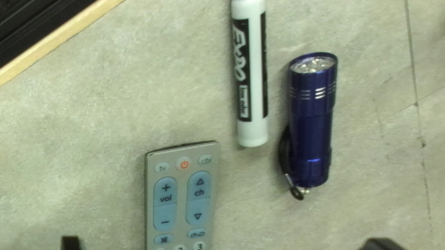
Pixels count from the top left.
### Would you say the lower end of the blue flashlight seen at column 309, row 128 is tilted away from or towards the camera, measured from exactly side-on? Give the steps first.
Ends: lower column 302, row 199; upper column 316, row 52
Axis, upper to lower (right, down, forward): [0.07, 0.86, 0.51]
Result: away

